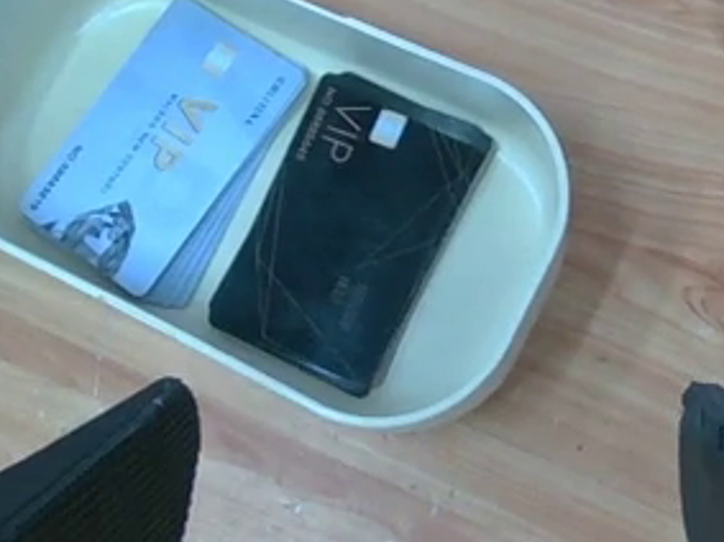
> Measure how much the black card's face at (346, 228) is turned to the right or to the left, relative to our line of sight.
13° left
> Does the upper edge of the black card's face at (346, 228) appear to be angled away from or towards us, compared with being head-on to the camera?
away
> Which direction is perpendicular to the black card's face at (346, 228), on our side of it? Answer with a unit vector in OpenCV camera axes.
x=-0.20, y=-0.21, z=-0.96
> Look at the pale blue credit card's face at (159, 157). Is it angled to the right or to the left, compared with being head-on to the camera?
left
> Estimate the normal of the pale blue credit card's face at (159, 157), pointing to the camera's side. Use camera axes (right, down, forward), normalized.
x=-0.22, y=-0.23, z=-0.95
